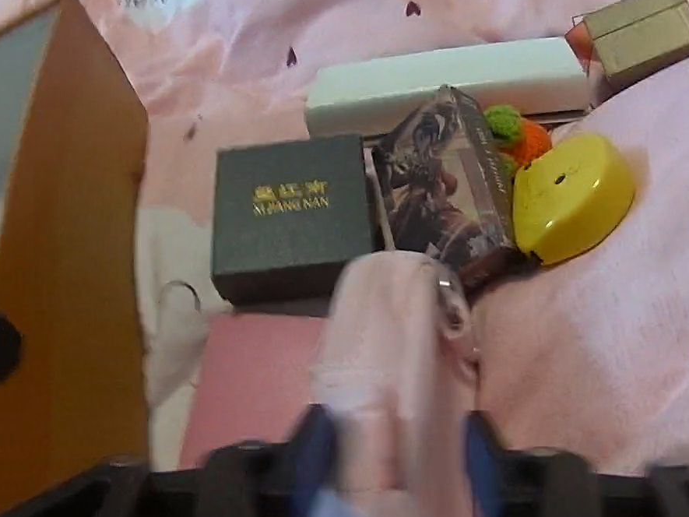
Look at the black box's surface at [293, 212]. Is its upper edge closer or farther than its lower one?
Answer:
Farther.
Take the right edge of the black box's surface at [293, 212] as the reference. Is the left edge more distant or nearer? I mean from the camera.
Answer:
More distant.
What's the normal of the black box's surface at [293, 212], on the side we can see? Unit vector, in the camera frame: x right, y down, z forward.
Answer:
(-0.10, -0.51, -0.86)
